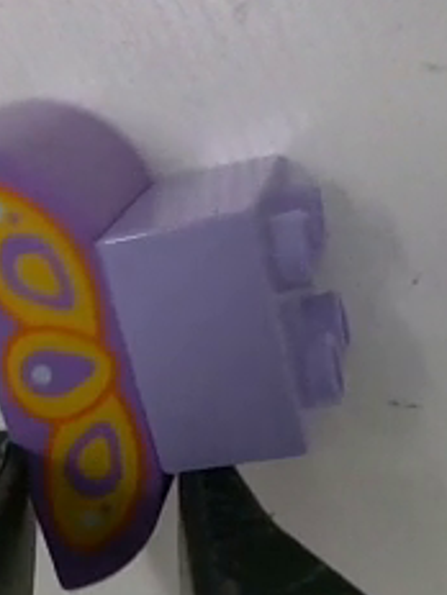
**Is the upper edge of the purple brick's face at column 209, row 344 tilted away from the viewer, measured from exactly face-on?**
No

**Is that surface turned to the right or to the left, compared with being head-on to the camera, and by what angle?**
8 degrees to the left

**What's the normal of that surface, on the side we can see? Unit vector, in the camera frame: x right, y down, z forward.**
(-0.12, 0.32, -0.94)

